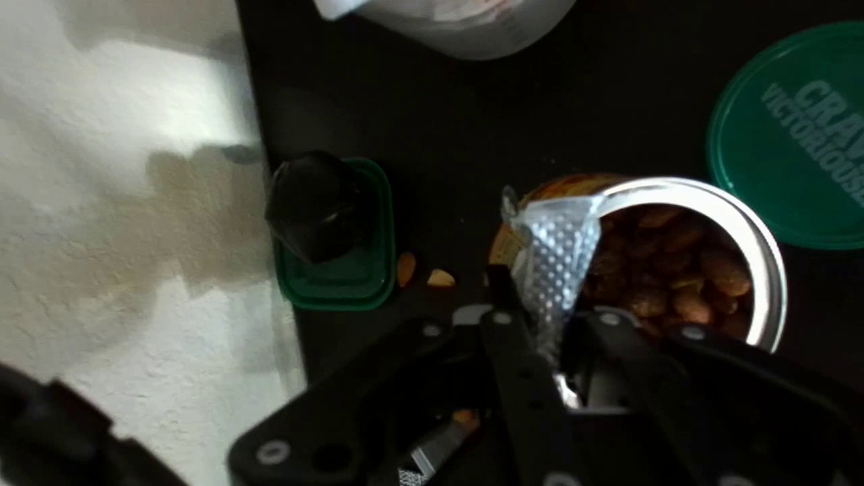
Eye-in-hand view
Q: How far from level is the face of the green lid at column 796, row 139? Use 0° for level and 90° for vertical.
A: 2°
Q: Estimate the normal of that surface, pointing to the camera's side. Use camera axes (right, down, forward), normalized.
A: [-0.42, 0.02, -0.91]
